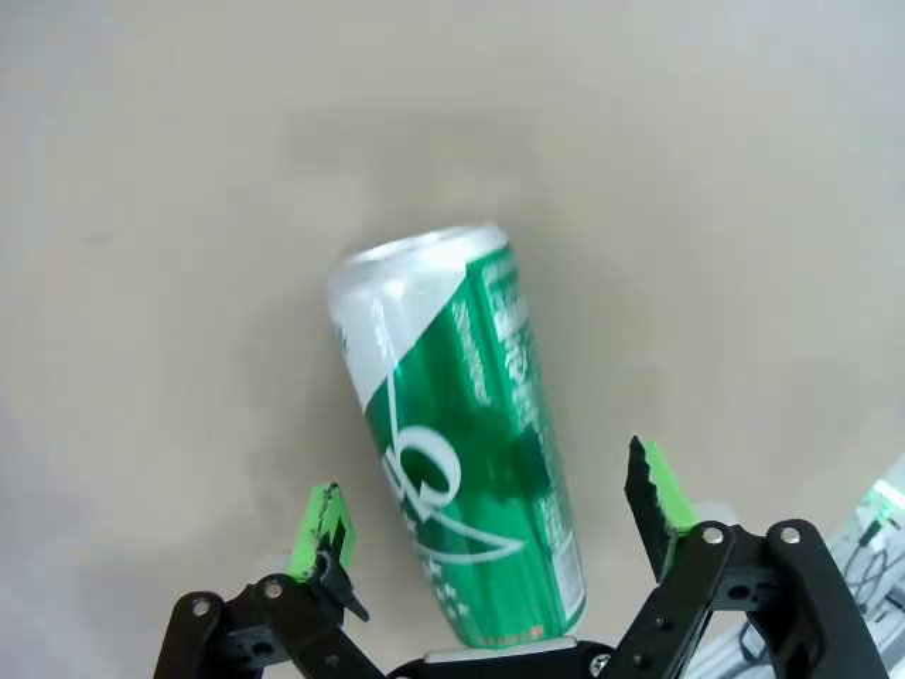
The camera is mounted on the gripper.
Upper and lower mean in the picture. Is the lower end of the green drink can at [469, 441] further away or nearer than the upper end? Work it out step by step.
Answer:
Ends: lower [525, 646]; upper [413, 236]
Axis, upper to lower (right, down, forward): (0.25, 0.94, 0.25)
Result: further away
